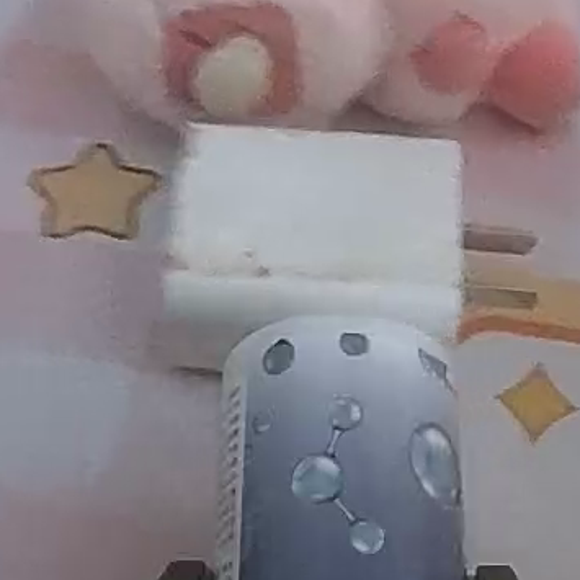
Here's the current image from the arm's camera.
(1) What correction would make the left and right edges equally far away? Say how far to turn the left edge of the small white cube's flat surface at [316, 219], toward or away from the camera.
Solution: Turn it away from the camera by 2 degrees.
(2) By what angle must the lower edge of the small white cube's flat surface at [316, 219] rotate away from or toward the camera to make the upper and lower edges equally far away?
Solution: Turn it away from the camera by 36 degrees.
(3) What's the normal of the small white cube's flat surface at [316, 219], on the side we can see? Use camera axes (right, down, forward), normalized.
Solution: [0.01, -0.55, -0.84]
